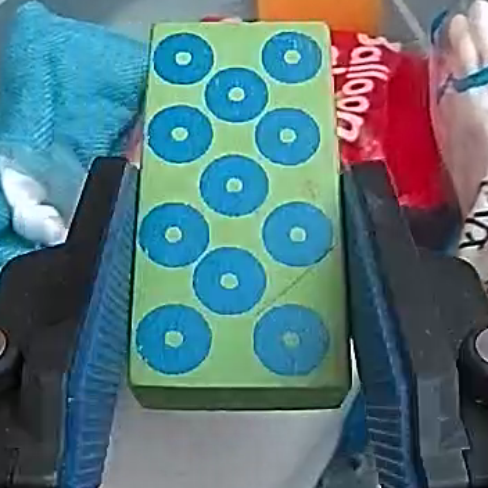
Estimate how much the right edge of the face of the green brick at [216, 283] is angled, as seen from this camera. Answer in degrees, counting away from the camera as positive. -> -2
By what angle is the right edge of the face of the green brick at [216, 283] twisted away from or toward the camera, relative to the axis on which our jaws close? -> 1° toward
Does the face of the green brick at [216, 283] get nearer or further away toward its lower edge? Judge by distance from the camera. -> nearer
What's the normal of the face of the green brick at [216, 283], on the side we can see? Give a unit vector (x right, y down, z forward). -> x=-0.01, y=-0.28, z=-0.96
